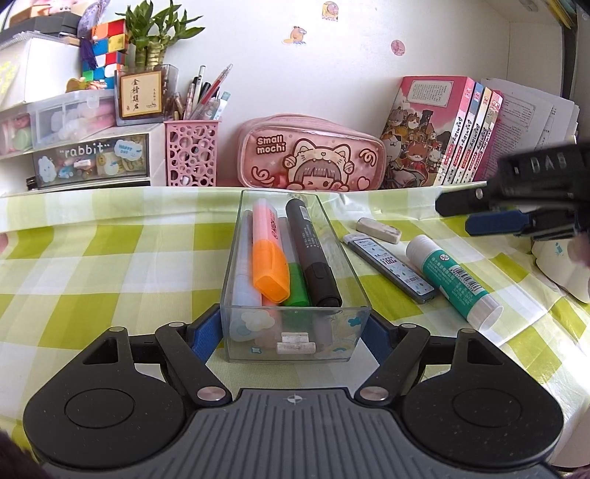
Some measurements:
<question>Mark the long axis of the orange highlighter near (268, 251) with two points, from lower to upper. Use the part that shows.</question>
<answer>(274, 303) and (262, 198)</answer>
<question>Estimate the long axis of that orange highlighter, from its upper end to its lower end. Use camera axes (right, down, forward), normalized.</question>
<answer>[0.15, 0.53, -0.83]</answer>
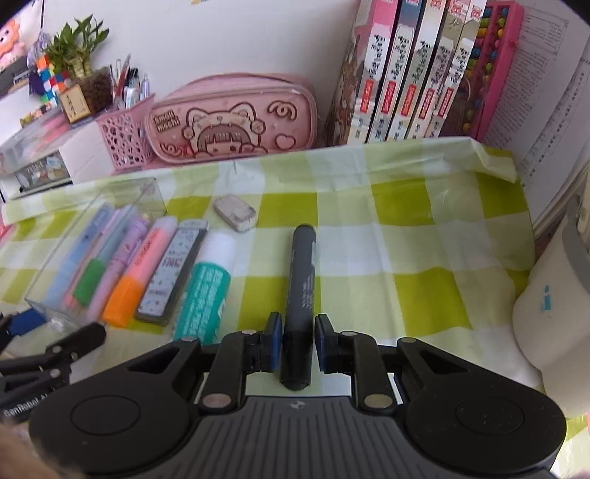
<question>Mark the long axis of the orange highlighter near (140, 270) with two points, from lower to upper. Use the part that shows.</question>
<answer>(112, 327) and (172, 215)</answer>
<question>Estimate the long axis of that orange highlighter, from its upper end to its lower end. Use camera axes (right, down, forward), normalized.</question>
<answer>[-0.12, 0.70, -0.70]</answer>
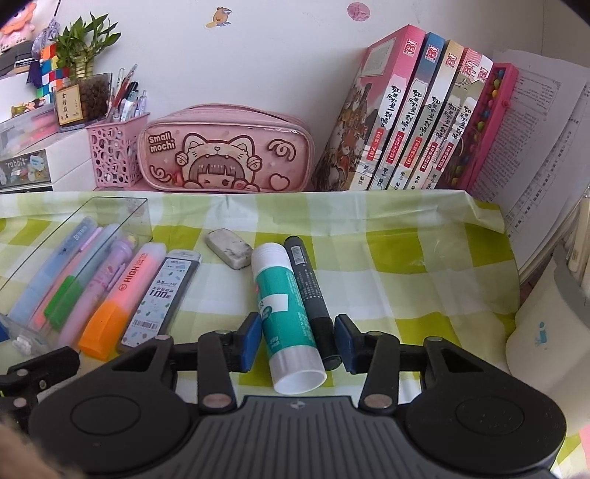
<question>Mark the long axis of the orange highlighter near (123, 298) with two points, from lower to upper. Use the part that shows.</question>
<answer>(89, 357) and (161, 242)</answer>
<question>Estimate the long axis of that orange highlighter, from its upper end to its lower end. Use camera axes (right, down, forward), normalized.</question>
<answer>[-0.07, 0.55, -0.83]</answer>
